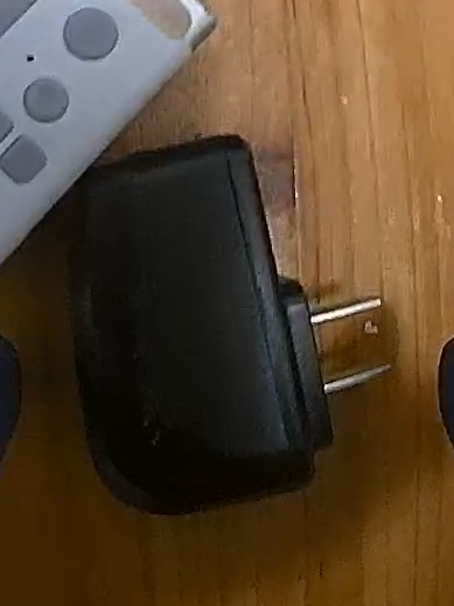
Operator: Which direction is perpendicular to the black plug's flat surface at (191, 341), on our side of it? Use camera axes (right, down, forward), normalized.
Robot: (0.15, 0.11, -0.98)
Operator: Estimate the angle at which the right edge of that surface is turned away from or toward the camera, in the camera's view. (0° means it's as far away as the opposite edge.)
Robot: 6° away from the camera
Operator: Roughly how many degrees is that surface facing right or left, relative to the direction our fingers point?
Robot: 8° right
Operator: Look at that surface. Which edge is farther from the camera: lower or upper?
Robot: the lower edge
